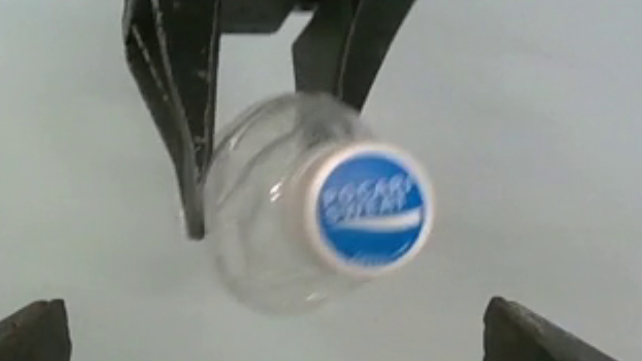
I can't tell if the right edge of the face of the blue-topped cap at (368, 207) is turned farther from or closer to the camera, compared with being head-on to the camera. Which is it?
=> farther from the camera
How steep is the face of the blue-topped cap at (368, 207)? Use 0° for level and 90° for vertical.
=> 29°
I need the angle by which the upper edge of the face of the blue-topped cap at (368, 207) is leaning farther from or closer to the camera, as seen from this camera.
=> 3° closer to the camera
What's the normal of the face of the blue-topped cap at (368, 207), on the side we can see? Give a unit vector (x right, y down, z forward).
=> x=0.34, y=0.02, z=-0.94
